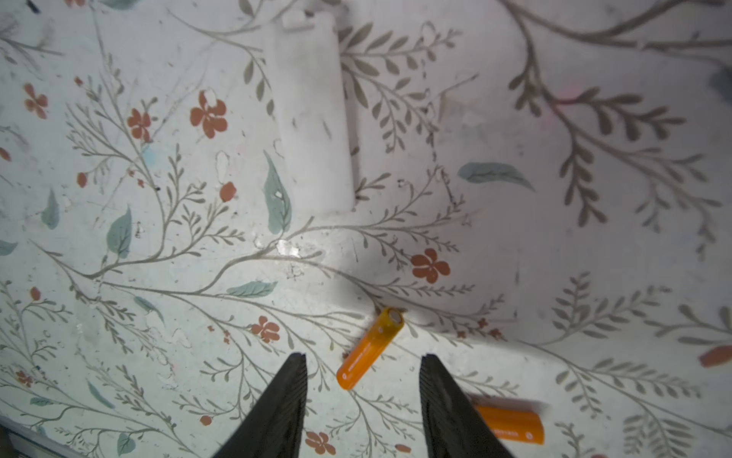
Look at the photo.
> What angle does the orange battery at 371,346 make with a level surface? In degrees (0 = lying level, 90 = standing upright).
5 deg
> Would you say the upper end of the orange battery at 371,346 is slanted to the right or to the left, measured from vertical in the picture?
Right
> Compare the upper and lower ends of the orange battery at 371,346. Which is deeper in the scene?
Lower
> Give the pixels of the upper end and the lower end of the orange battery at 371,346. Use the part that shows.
399,310 and 340,386
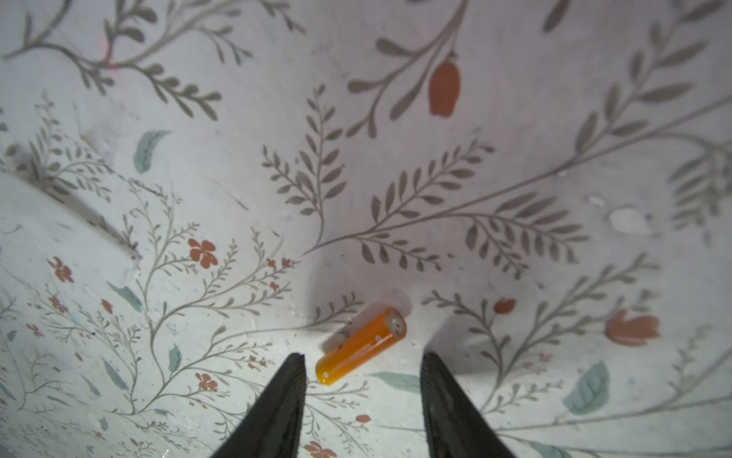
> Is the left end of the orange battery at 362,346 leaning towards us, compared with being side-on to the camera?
Nope
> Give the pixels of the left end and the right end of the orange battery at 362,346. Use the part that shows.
317,378 and 403,317
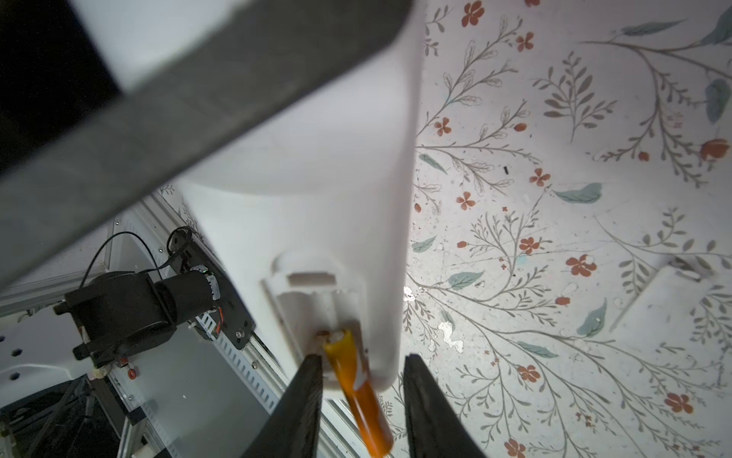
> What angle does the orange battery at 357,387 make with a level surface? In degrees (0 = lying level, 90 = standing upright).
12 deg
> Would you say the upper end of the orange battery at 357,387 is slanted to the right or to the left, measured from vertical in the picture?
Left
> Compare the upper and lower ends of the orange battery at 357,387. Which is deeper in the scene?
Lower
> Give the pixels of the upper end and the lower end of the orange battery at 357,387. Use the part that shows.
334,331 and 385,455
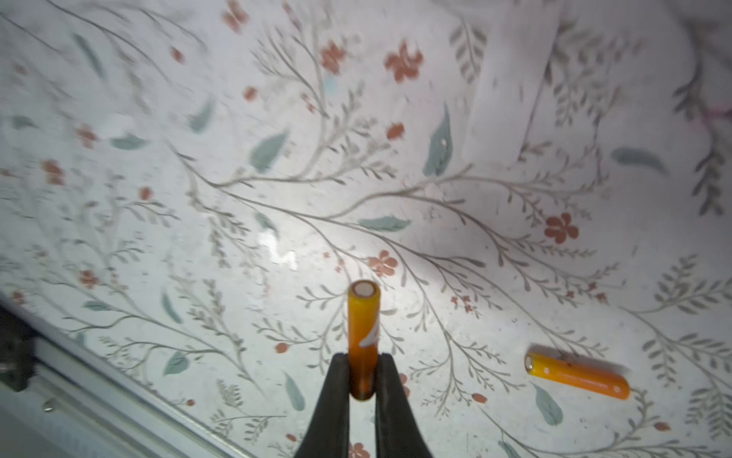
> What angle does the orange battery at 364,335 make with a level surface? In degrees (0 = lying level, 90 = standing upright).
10 deg
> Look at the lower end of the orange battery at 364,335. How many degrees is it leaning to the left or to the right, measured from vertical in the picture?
1 deg left
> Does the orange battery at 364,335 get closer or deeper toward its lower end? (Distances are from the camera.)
Deeper
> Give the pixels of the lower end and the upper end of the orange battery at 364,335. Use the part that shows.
363,400 and 365,280
